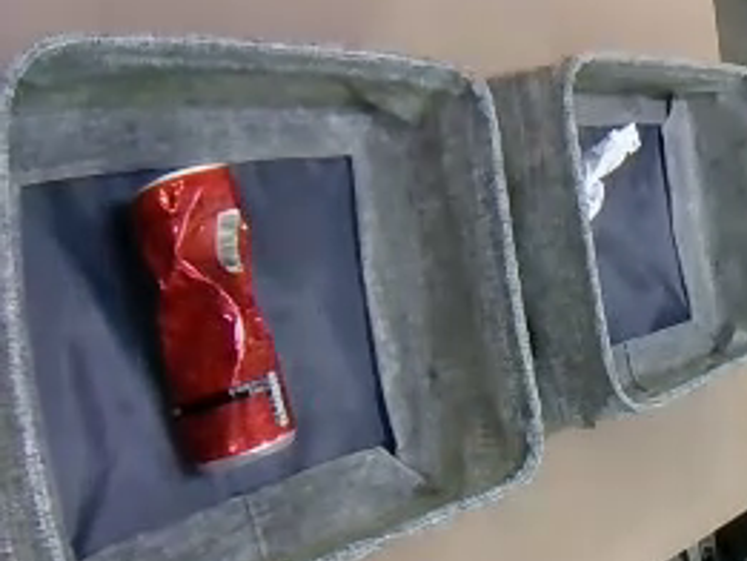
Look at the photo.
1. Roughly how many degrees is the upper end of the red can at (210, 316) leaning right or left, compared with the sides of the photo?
10° left
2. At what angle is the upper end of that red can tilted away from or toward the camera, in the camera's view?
0°
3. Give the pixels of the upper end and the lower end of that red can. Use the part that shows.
(188, 168) and (241, 462)
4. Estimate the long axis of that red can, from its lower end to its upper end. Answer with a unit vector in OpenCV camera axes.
x=-0.20, y=-0.98, z=0.00
